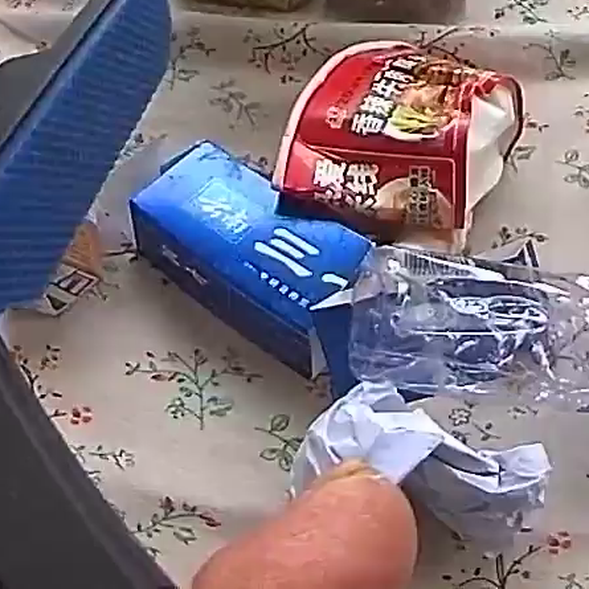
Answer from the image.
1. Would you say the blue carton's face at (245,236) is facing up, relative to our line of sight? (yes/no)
Yes.
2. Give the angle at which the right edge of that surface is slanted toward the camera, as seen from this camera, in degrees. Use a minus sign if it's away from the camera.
6
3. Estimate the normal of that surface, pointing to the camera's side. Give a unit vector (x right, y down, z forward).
x=-0.06, y=-0.48, z=-0.88
